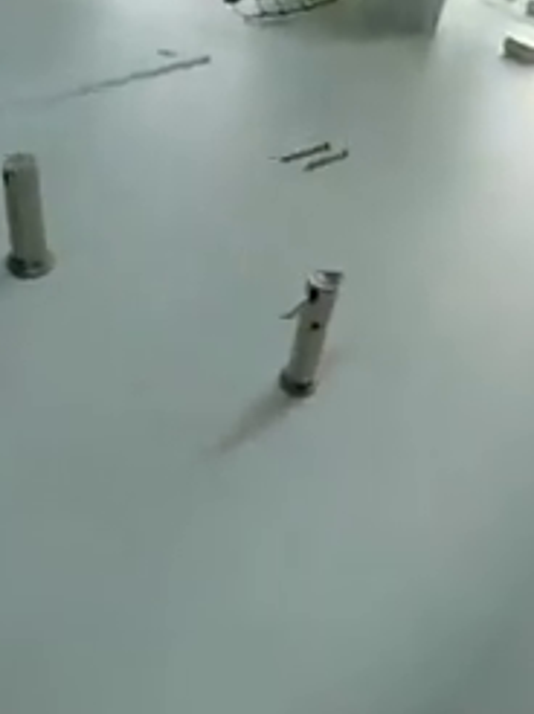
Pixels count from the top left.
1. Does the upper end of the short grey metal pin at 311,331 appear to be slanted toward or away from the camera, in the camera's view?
toward
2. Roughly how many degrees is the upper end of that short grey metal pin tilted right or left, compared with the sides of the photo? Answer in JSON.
{"direction": "right", "degrees": 14}
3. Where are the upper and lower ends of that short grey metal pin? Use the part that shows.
326,268 and 294,394
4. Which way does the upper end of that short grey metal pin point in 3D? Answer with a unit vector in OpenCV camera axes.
x=0.14, y=-0.70, z=-0.71
